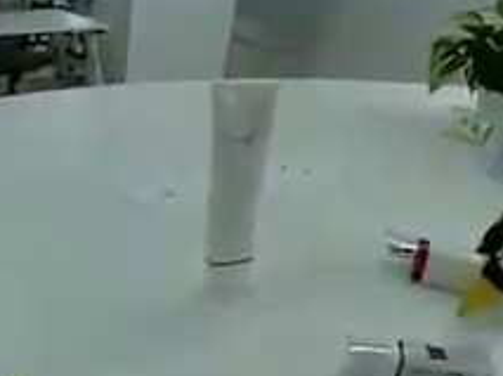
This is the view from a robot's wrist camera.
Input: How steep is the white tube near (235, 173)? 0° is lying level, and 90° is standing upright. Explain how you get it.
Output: Ends: lower (227, 267); upper (245, 80)
Axis, upper to lower (right, down, forward): (-0.10, 0.92, 0.38)
Up: (0.12, -0.91, -0.39)
Result: 88°
